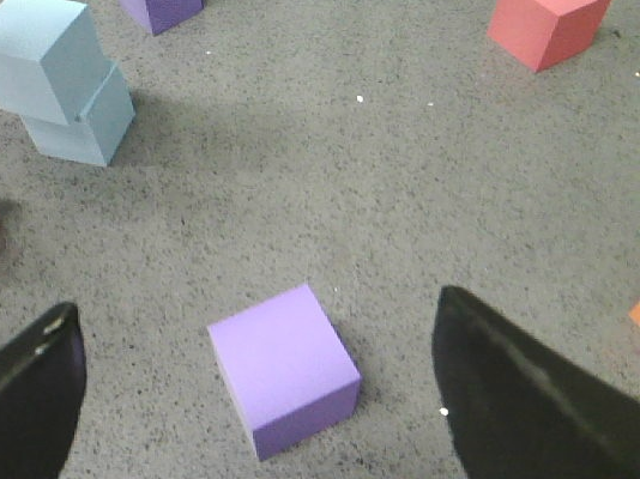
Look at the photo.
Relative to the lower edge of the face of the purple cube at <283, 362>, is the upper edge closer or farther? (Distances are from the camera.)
farther
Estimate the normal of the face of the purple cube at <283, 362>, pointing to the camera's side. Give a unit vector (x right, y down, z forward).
(0.03, -0.53, -0.84)
